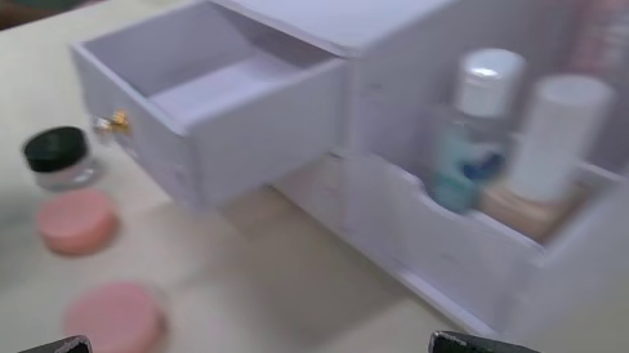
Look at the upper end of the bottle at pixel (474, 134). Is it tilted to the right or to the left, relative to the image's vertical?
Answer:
Right
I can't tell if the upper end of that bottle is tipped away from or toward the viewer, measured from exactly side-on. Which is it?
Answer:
Toward
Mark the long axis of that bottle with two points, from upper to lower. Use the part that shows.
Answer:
(495, 49) and (455, 212)
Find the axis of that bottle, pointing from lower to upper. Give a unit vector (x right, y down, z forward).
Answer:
x=0.01, y=-0.88, z=-0.48
